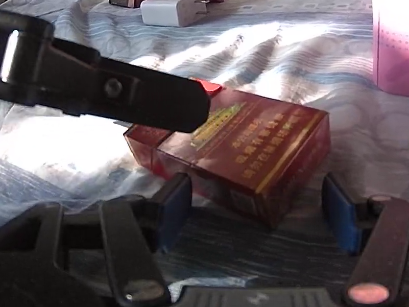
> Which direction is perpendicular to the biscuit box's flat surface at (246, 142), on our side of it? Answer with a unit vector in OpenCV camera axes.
[-0.24, -0.68, -0.69]
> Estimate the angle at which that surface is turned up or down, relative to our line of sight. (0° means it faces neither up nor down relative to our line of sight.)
45 degrees up
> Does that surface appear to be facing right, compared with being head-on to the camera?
no
